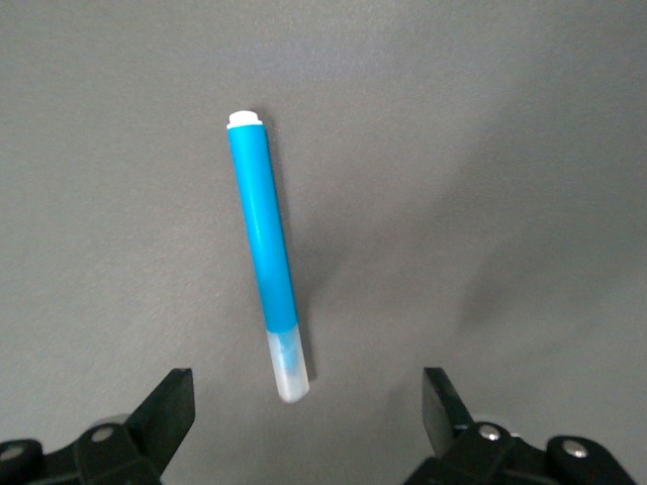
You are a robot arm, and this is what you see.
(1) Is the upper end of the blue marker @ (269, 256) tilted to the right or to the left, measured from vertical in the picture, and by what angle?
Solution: To the left by 11°
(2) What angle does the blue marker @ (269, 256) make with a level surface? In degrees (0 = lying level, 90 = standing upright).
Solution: 2°
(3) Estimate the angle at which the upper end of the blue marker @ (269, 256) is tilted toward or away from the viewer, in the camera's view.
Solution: Toward the viewer by 16°
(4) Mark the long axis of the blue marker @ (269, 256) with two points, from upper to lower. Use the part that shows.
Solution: (242, 111) and (296, 401)
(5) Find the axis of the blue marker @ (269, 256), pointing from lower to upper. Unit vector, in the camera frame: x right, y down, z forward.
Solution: (-0.15, -0.96, -0.23)
